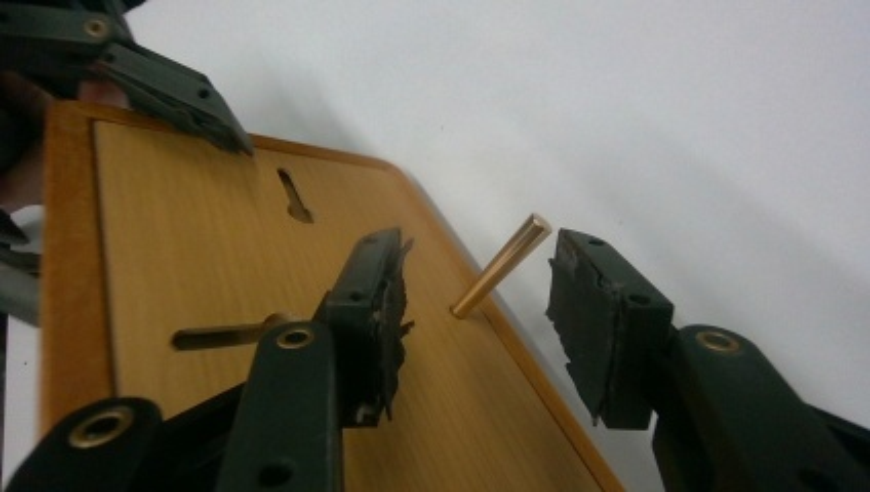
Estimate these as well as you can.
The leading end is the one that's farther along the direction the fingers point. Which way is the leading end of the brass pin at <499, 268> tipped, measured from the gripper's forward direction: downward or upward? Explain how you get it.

Ends: lower <454, 315>; upper <544, 220>
Axis, upper to lower (right, down, forward): (-0.48, 0.63, 0.60)
Fingers: (-0.01, -0.31, 0.95)
Result: downward

